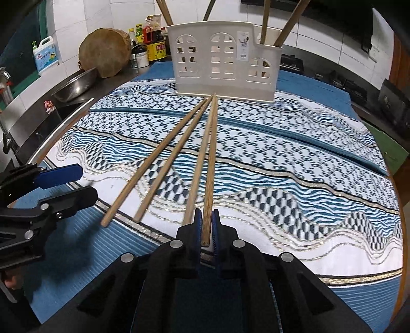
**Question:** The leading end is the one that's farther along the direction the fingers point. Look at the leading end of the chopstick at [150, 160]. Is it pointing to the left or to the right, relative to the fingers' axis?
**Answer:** right

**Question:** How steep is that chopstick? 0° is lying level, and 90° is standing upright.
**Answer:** 0 degrees

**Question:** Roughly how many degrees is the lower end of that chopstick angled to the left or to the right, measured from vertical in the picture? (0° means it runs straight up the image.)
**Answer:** left by 39 degrees

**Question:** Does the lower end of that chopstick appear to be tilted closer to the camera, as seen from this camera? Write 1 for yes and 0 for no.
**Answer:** 1

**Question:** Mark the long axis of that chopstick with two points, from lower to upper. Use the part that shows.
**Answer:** [102, 226] and [205, 99]

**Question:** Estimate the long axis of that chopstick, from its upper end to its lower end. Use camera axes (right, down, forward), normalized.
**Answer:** [-0.42, 0.72, -0.55]

